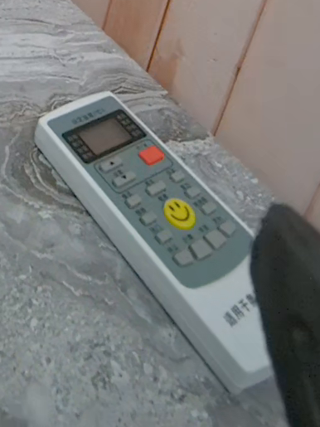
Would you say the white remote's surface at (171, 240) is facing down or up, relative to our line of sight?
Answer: up
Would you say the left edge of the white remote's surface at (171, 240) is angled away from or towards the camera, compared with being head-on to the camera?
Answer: towards
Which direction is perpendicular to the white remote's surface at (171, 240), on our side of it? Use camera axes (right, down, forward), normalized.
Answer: (0.28, -0.63, -0.72)
